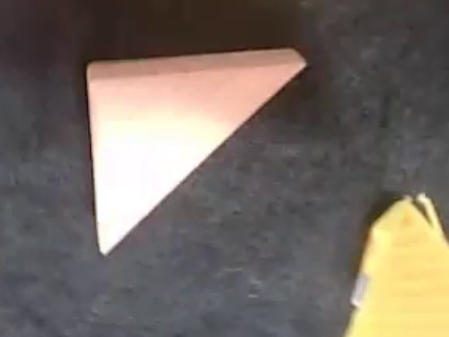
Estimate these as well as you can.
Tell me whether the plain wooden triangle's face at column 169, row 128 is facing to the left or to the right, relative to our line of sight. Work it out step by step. Normal (right, down, forward): (0.27, 0.55, -0.79)
Result: right
